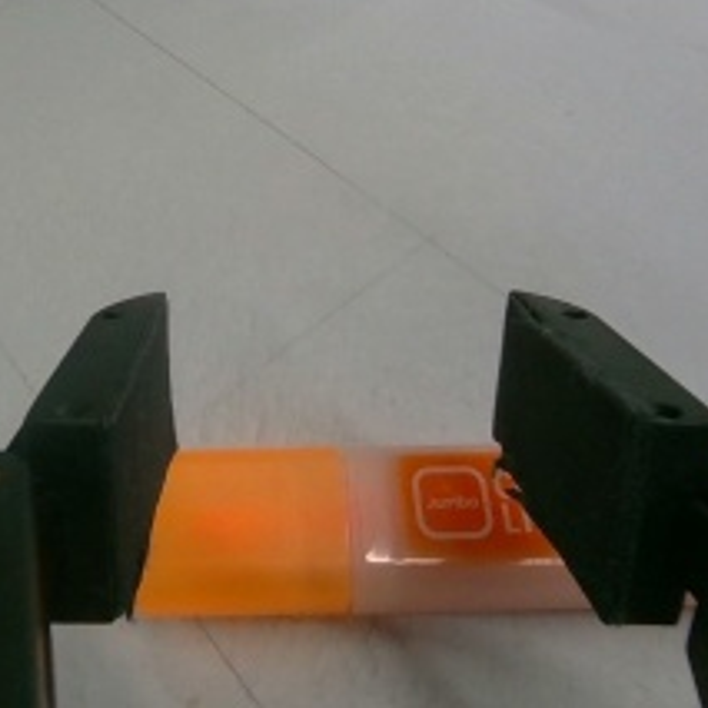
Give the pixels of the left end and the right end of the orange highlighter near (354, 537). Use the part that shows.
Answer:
(141, 526) and (581, 547)
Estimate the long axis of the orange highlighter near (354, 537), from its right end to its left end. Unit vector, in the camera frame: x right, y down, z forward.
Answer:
x=-1.00, y=-0.02, z=-0.01
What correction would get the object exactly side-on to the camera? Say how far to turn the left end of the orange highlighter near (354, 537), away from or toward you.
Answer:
Turn it away from me by 1°.
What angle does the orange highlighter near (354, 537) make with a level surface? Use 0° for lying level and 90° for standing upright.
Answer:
1°.
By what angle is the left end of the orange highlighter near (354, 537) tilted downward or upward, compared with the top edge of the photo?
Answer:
Upward by 3°.
